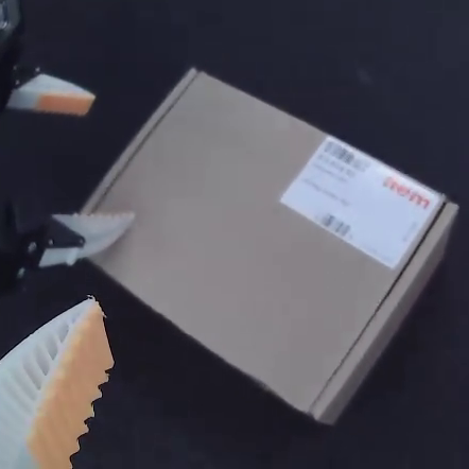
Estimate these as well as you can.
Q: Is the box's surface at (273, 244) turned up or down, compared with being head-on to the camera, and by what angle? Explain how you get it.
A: Normal (right, down, forward): (-0.26, -0.35, -0.90)
Result: 20 degrees up
